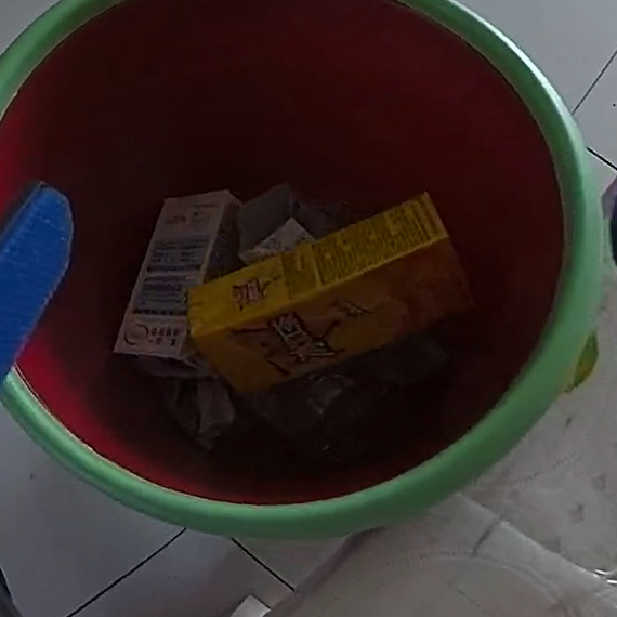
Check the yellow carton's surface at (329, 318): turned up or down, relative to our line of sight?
down

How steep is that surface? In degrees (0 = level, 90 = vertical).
67°

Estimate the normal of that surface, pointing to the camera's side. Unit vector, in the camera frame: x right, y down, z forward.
x=0.26, y=0.76, z=-0.60

